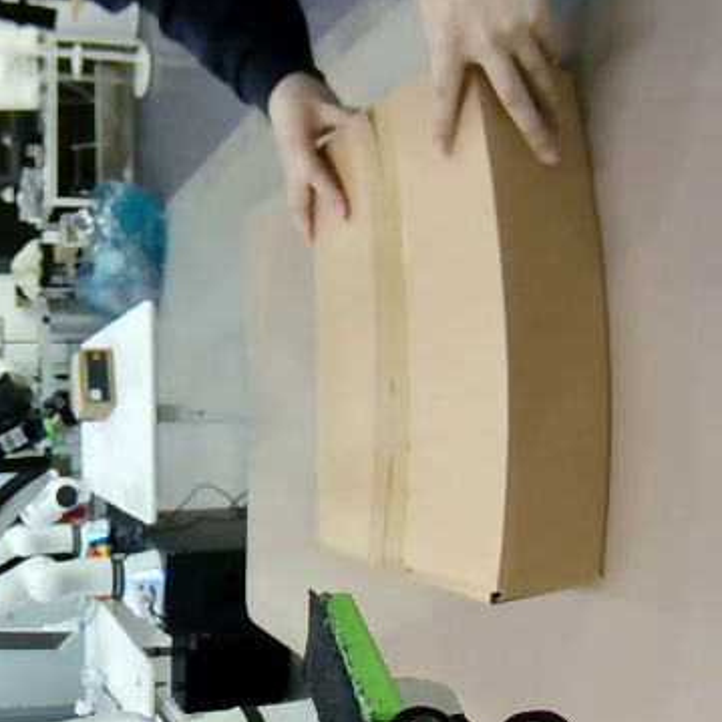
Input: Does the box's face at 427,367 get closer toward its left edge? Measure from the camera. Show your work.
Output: Normal (right, down, forward): (-0.88, -0.01, -0.48)
Result: No.
